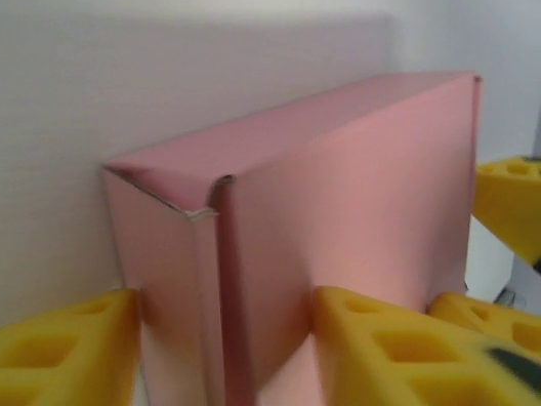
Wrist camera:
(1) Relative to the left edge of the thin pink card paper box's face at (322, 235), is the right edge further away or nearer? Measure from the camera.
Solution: Further away.
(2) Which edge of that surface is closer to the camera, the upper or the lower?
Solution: Upper.
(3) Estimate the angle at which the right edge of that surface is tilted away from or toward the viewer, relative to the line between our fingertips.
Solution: 42 degrees away.
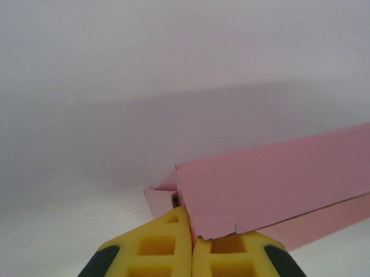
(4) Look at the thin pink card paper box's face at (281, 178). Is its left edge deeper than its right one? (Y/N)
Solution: N
